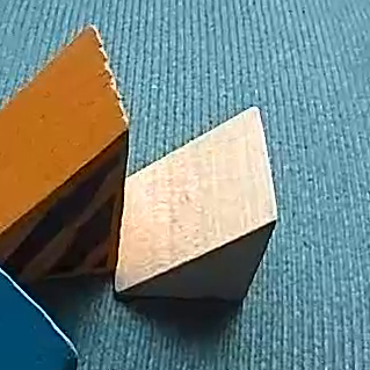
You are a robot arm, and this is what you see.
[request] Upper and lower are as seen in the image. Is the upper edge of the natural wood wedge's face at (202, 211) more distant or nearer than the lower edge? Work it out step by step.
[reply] Normal (right, down, forward): [-0.59, -0.49, -0.65]
Result: more distant
